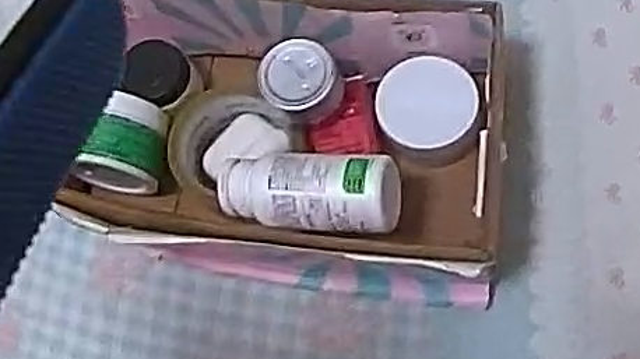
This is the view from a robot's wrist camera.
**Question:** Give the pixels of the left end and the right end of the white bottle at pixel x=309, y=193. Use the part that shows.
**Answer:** x=218, y=188 and x=400, y=195

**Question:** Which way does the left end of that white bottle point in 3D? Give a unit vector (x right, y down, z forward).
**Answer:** [-0.91, -0.01, 0.41]

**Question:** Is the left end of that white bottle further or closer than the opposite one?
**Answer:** further

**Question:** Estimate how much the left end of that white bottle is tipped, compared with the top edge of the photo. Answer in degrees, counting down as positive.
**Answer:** -2

